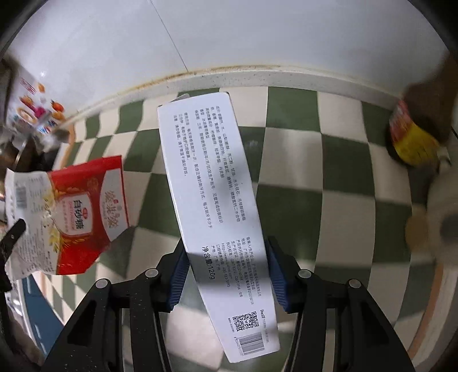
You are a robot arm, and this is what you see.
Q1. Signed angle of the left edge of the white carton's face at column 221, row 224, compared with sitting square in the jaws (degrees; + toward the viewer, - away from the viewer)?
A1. 5

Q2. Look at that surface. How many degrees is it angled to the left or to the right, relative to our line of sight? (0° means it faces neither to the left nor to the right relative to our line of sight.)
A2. Right by 3°.

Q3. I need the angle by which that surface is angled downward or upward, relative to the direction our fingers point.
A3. Up by 13°.

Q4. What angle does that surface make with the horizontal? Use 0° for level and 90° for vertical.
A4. 26°.

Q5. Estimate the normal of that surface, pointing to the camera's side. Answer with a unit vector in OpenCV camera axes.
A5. [0.10, -0.02, -1.00]

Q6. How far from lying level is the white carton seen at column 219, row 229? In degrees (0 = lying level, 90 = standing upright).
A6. 22°.

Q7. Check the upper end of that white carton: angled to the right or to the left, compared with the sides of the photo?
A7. Left.

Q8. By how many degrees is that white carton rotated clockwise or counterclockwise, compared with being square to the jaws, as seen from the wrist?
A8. CCW by 13°.

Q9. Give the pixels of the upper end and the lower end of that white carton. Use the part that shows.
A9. column 191, row 97 and column 254, row 357

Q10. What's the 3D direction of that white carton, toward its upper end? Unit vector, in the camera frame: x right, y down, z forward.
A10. [-0.22, -0.98, -0.01]

